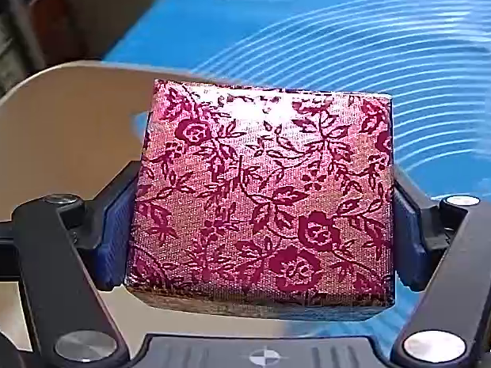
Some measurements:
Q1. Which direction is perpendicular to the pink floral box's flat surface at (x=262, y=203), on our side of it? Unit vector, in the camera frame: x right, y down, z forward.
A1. (-0.04, -0.32, -0.95)

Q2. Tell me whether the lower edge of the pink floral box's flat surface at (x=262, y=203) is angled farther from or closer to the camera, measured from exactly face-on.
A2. closer

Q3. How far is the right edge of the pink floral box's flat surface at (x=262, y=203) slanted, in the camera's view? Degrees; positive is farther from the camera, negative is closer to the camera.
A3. -1

